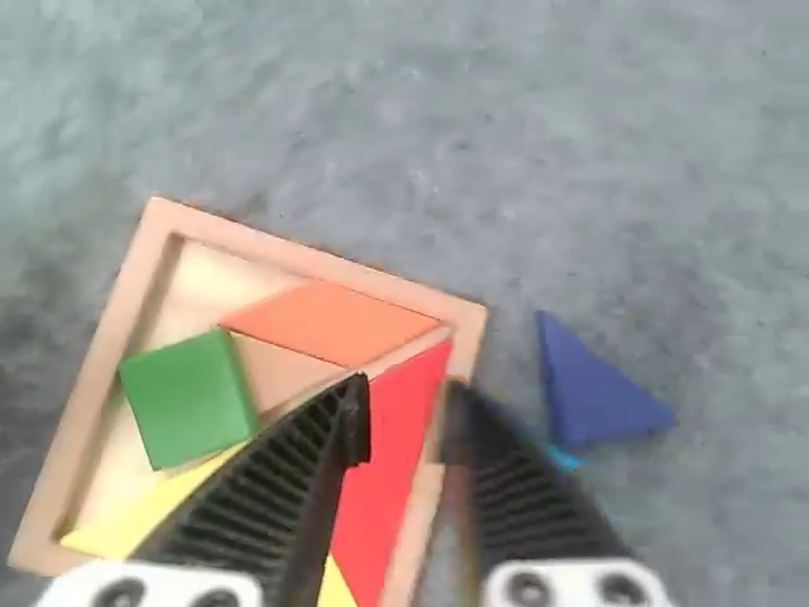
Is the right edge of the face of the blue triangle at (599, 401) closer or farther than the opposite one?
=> Farther.
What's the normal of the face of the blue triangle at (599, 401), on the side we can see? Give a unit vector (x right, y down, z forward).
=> (0.14, -0.21, -0.97)
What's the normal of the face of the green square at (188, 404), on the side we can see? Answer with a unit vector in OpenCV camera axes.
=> (0.08, -0.14, -0.99)
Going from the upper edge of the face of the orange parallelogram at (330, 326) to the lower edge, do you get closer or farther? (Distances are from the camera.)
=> Closer.
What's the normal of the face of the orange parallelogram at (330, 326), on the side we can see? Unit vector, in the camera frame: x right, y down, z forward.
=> (0.13, -0.19, -0.97)
